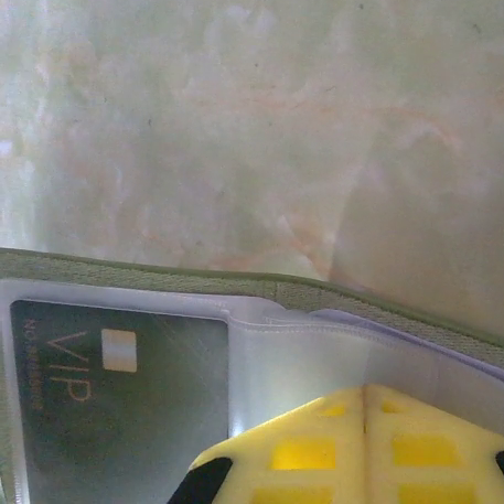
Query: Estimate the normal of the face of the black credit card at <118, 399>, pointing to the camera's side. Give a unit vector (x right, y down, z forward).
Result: (-0.32, 0.20, -0.93)
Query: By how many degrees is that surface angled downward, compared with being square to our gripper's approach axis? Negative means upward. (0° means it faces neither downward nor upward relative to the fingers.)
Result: -15
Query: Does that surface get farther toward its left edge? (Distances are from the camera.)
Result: Yes
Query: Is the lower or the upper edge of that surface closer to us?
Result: Upper
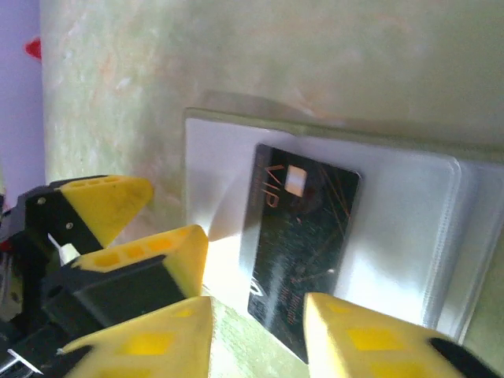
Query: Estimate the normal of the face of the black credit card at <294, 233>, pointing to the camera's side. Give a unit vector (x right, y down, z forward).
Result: (-0.68, 0.06, -0.73)
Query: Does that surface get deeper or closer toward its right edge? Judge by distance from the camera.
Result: Closer
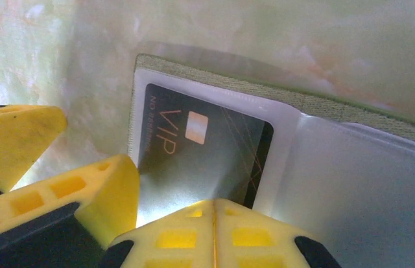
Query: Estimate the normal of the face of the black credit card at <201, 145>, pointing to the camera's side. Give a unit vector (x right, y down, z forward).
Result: (-0.51, 0.24, -0.83)
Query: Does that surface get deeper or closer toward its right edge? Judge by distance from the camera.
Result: Closer
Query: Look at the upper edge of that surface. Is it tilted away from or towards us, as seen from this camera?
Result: Towards
